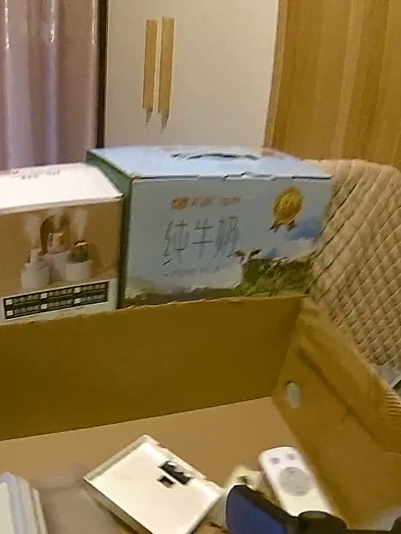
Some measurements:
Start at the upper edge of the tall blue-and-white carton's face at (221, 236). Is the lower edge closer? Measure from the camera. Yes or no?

No.

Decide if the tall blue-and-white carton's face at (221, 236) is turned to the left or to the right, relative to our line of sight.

To the right.

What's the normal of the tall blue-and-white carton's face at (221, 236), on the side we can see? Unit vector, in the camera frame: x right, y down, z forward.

(0.52, 0.45, -0.73)

